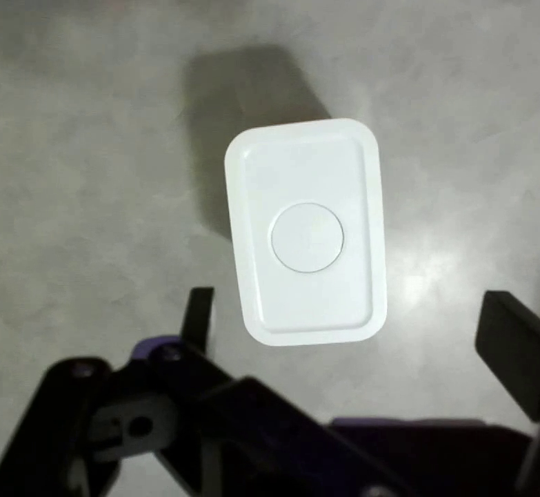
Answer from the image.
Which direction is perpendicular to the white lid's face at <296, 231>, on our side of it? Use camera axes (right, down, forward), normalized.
(-0.06, 0.27, -0.96)
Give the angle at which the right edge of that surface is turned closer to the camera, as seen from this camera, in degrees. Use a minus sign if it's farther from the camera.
0
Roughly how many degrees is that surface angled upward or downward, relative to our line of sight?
Down by 14 degrees.
